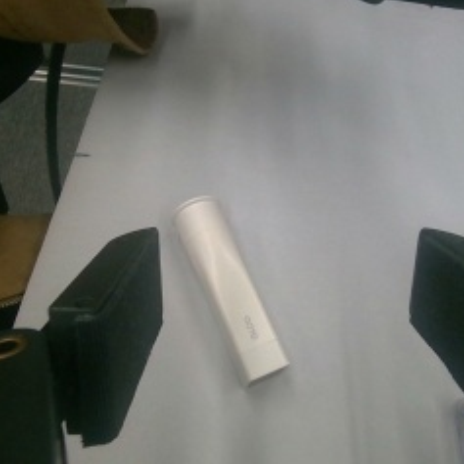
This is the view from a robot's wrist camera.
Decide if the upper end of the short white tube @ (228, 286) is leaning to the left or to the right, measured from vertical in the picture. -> left
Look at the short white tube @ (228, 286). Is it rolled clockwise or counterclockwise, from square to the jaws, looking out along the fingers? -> CCW
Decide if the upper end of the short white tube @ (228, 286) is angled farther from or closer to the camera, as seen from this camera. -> farther
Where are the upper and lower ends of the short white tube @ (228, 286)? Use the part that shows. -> (188, 201) and (270, 375)
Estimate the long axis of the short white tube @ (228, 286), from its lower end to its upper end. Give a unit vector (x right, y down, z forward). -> [-0.41, -0.82, 0.40]
